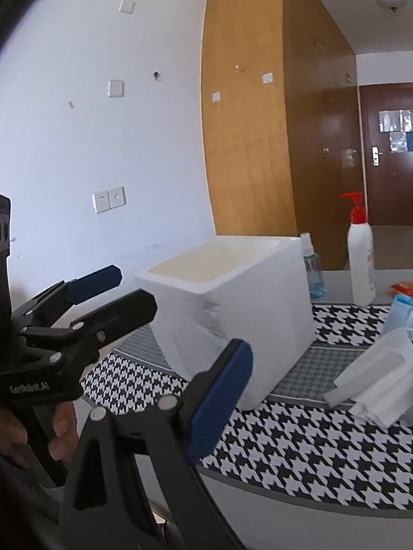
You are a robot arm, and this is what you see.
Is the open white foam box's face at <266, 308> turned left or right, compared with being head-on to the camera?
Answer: right
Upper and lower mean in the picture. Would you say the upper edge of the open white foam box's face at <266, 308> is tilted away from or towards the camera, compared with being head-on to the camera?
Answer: towards
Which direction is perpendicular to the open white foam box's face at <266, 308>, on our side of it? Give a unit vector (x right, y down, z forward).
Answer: [0.62, 0.09, -0.78]
